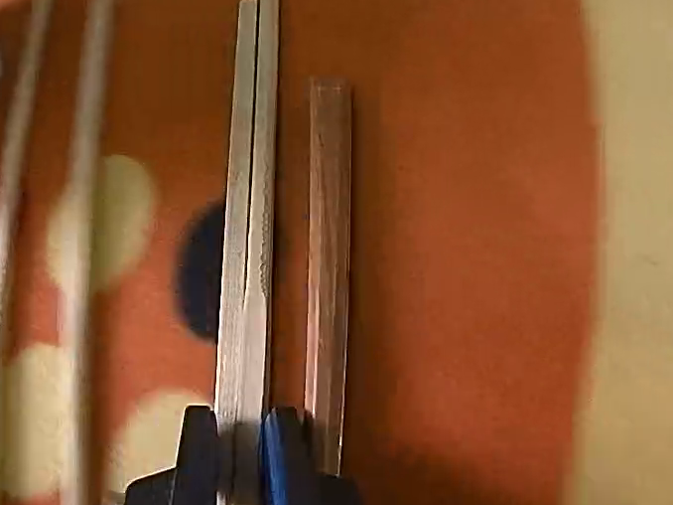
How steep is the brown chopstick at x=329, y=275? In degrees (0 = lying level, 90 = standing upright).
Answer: 1°
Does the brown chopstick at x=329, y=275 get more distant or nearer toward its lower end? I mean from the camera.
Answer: Nearer
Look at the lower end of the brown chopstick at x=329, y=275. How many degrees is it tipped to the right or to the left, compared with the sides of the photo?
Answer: 1° left
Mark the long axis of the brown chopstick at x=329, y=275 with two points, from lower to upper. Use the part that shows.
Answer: x=322, y=473 and x=329, y=77
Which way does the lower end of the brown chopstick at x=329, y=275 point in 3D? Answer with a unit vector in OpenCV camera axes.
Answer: x=-0.01, y=0.92, z=-0.38
